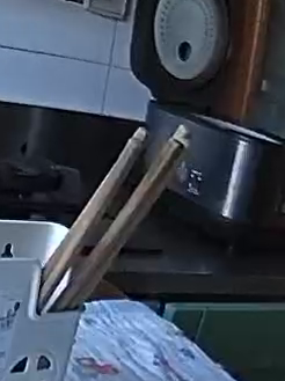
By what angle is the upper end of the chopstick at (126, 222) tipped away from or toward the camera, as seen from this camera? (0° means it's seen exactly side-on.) 31° toward the camera
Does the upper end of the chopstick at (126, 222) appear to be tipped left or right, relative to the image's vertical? right
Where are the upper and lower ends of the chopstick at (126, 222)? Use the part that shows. (186, 131) and (63, 312)
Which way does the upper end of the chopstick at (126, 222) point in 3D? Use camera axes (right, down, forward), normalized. [0.51, -0.73, -0.45]
